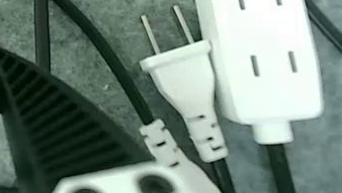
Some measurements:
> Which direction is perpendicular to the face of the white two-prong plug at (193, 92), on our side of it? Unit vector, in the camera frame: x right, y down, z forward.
(0.27, 0.15, -0.95)
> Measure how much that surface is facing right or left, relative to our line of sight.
18° right
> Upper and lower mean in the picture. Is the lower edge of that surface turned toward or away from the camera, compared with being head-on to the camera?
away
